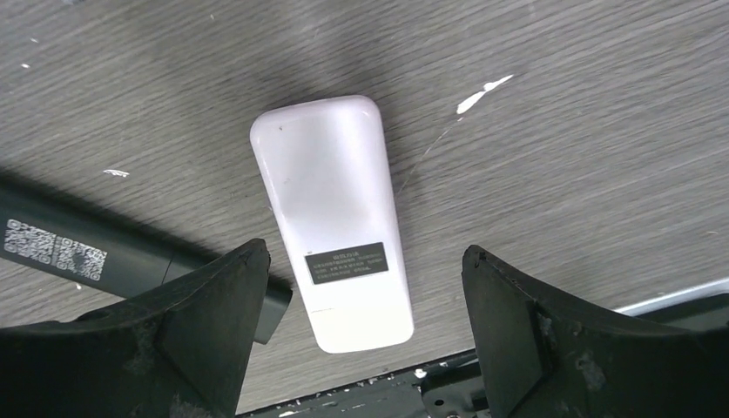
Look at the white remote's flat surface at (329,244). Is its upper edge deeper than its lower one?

No.

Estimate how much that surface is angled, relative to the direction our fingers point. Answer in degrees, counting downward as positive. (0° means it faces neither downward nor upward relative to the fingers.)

-24

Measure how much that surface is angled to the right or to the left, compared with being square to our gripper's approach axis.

3° right.

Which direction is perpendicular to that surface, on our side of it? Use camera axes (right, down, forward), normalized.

x=0.03, y=0.45, z=-0.89

